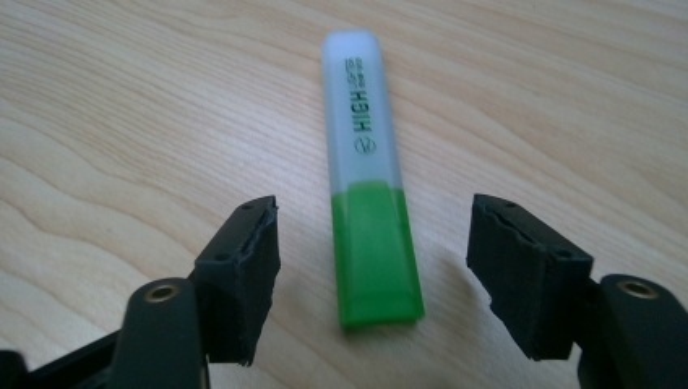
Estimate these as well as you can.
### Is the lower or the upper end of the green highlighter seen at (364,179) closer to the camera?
Lower.

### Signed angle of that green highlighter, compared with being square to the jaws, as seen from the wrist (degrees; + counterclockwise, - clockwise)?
6

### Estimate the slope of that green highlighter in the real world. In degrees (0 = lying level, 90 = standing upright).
2 degrees.

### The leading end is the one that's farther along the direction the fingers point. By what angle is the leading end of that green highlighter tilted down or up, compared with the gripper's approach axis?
Up by 46 degrees.

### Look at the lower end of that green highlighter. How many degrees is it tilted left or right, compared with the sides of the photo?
Right by 6 degrees.

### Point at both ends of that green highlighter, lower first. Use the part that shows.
(380,324) and (348,29)

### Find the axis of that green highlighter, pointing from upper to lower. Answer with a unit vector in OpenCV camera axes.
[0.07, 0.89, -0.44]

